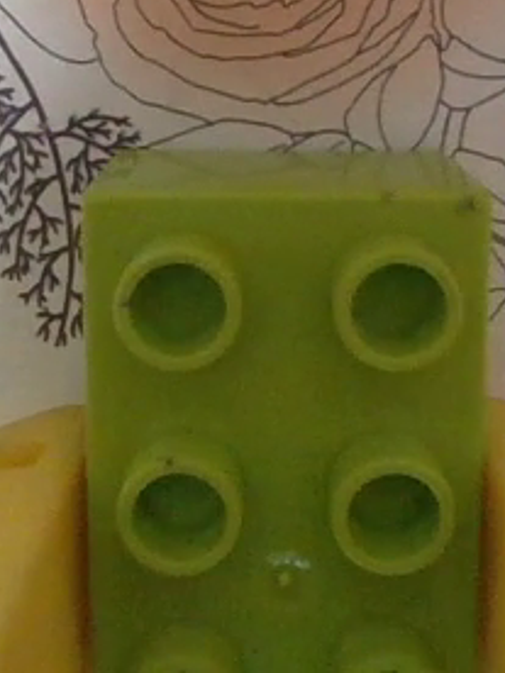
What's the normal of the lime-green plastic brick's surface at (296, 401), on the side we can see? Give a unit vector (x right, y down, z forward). (-0.02, 0.35, -0.94)
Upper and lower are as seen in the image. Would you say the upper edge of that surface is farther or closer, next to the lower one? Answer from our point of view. closer
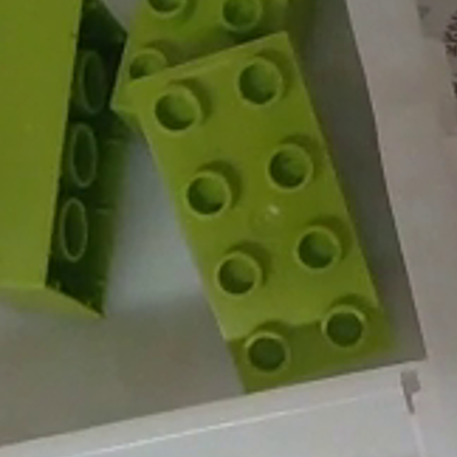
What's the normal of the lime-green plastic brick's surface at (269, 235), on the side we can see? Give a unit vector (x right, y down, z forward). (-0.15, 0.10, -0.98)
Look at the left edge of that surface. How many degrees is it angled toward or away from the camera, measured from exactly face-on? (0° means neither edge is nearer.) away by 6°
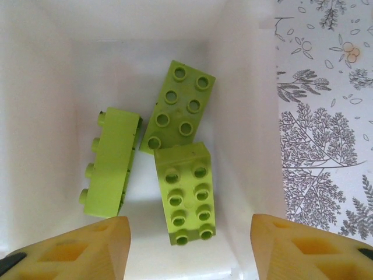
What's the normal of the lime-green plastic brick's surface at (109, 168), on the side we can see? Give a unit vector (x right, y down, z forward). (0.09, 0.00, -1.00)
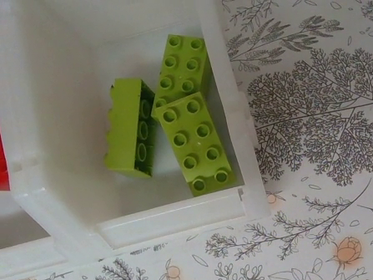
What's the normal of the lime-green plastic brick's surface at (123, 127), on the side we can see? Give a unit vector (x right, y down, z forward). (-0.28, -0.28, -0.92)
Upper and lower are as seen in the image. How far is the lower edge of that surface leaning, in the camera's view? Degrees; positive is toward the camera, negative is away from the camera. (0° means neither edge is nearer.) 20
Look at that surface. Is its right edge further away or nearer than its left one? nearer
